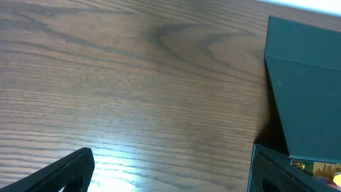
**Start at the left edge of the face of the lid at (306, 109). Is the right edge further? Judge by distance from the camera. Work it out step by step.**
Normal (right, down, forward): [0.20, -0.46, -0.87]
Result: yes

